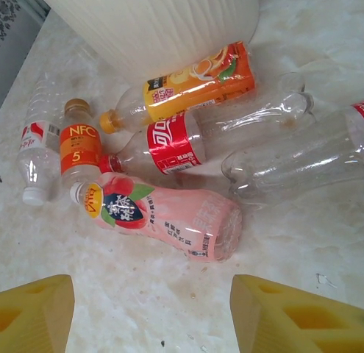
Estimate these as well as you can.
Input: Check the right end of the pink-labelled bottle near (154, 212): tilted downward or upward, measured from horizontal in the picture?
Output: Down.
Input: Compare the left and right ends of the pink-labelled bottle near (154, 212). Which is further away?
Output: Left.
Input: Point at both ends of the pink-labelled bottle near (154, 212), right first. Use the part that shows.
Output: (239, 235) and (70, 190)
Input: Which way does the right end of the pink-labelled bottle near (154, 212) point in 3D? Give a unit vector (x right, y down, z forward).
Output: [0.88, 0.15, -0.46]
